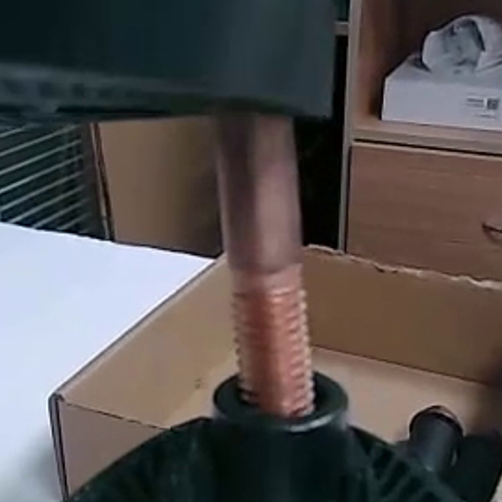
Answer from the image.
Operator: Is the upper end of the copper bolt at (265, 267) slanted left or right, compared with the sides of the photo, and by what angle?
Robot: Left by 6°.
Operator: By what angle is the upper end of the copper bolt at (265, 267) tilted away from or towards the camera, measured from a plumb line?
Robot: Away by 12°.
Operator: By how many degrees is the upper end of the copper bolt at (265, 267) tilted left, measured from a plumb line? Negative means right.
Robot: 7
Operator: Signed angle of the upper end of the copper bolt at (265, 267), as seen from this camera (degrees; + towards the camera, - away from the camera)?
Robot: 12
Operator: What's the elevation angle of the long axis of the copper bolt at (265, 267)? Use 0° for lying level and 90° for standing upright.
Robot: 76°.
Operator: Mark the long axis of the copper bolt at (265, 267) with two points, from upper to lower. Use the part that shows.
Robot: (249, 111) and (280, 417)
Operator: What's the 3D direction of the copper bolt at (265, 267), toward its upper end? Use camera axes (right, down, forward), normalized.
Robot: [-0.10, -0.98, -0.17]
